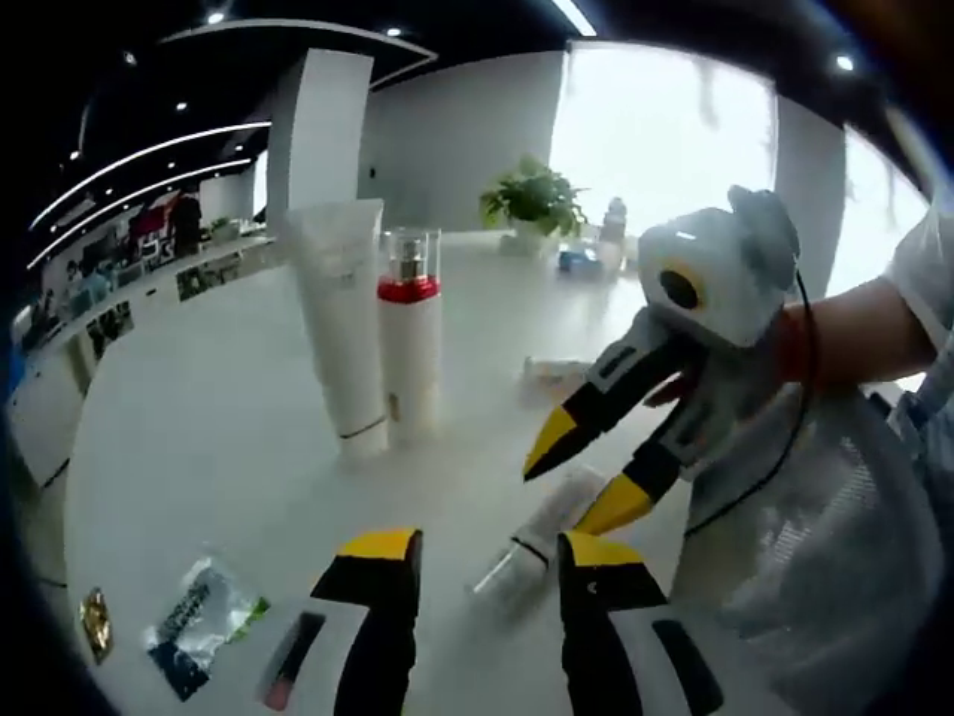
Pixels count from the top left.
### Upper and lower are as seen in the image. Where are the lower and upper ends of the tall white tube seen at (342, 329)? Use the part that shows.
(367, 455) and (332, 202)

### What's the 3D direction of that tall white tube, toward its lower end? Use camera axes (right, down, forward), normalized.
x=-0.04, y=0.89, z=0.46

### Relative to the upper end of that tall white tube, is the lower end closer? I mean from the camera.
No

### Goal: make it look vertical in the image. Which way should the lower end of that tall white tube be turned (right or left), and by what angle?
Turn it left by 8 deg

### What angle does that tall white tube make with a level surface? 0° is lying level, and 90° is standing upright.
88 deg

